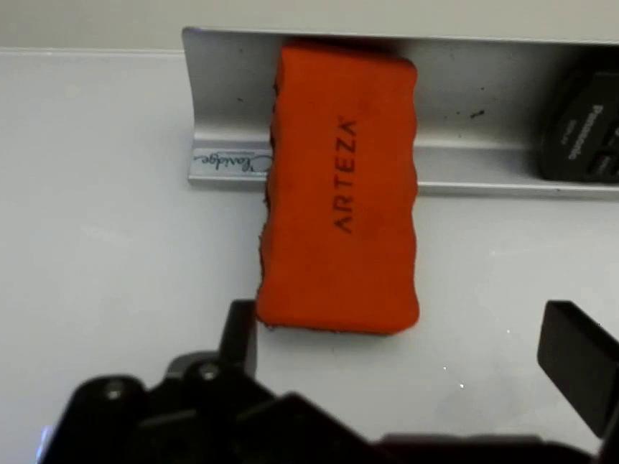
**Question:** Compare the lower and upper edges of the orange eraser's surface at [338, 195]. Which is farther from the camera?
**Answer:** upper

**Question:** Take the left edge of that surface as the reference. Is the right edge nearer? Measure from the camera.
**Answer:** no

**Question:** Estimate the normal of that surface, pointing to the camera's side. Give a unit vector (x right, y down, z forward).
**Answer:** [0.13, -0.33, -0.94]

